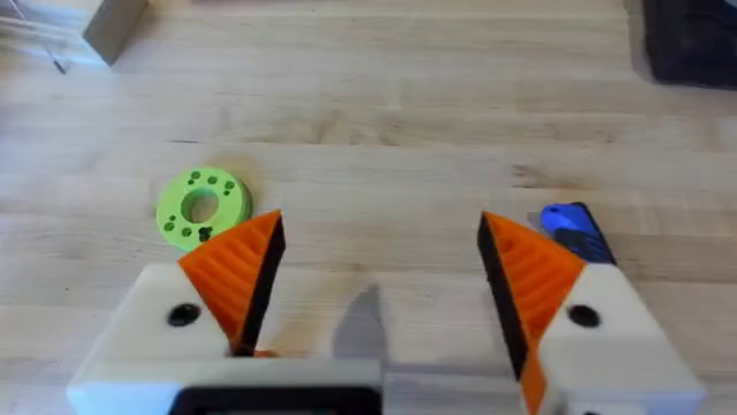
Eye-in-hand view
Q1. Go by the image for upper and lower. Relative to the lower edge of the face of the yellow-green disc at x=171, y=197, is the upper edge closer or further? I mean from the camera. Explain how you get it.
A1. Normal (right, down, forward): (-0.05, -0.36, -0.93)
Result: Further.

